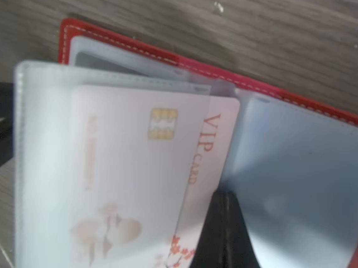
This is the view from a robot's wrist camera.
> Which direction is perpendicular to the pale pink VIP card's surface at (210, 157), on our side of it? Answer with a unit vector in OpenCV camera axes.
[0.26, 0.47, -0.84]
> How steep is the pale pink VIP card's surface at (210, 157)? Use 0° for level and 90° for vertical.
38 degrees.
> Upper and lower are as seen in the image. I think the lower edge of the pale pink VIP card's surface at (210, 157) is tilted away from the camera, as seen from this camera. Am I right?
Yes.
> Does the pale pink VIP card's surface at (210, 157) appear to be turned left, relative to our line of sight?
No.
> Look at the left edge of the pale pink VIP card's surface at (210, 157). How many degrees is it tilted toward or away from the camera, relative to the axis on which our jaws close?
Toward the camera by 26 degrees.
